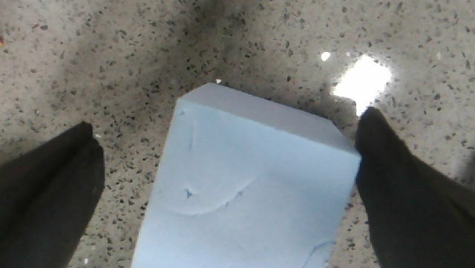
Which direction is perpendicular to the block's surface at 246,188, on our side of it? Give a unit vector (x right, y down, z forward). [-0.09, 0.18, -0.98]
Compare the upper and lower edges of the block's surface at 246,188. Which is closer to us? the upper edge
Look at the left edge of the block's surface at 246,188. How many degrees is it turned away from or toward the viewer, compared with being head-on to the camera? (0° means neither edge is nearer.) away from the viewer by 4 degrees
